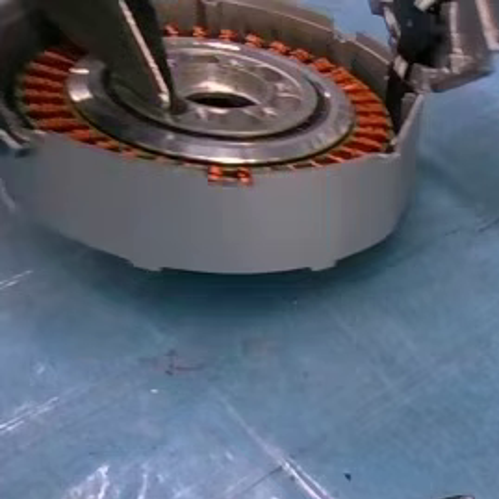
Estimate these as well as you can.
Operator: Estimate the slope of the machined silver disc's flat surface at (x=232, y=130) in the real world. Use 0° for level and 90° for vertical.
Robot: 6 deg
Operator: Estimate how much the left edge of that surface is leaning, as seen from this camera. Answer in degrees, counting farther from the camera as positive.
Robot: 4
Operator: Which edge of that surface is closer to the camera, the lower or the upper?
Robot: lower
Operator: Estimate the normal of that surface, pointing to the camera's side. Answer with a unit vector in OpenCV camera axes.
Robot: [-0.05, -0.79, -0.61]
